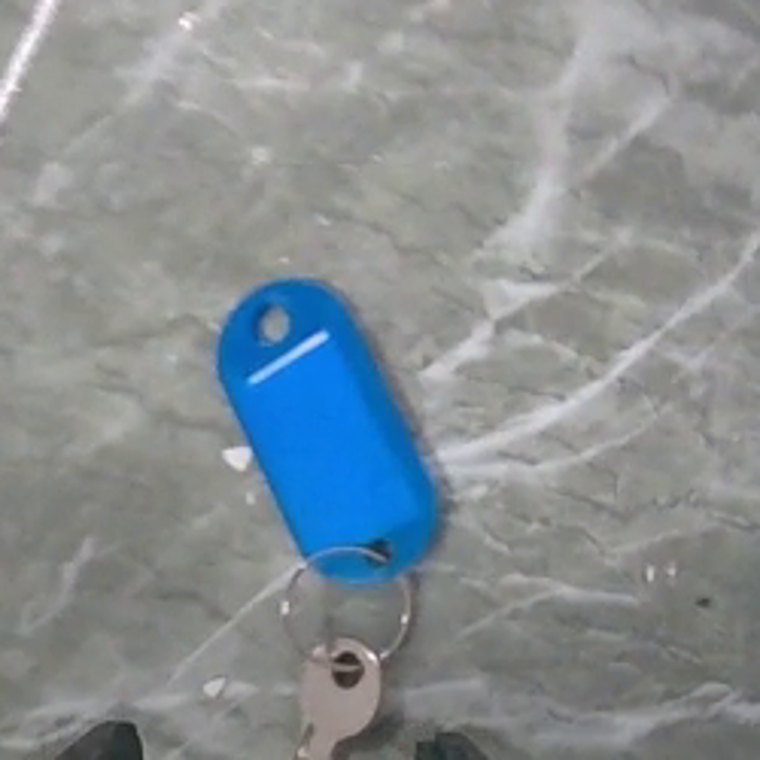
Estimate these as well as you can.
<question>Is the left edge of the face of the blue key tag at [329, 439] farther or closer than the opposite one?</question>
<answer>farther</answer>
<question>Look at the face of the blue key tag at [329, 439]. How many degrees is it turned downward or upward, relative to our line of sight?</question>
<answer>12° up</answer>
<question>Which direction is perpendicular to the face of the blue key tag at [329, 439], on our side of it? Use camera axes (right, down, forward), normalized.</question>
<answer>[-0.32, -0.24, -0.92]</answer>
